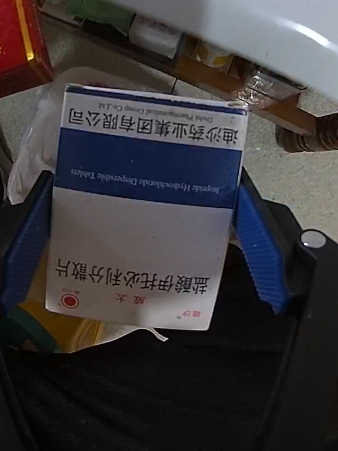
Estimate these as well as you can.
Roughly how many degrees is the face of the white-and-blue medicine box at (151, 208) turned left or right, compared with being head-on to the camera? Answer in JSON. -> {"direction": "right", "degrees": 1}
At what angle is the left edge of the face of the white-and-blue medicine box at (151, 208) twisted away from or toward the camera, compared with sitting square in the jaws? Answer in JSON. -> {"direction": "none", "degrees": 0}
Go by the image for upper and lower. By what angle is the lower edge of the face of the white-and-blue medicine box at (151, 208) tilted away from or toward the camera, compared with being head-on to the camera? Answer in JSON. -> {"direction": "away", "degrees": 13}
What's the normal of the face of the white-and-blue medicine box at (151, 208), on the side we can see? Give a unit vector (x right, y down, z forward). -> (0.08, 0.27, -0.96)
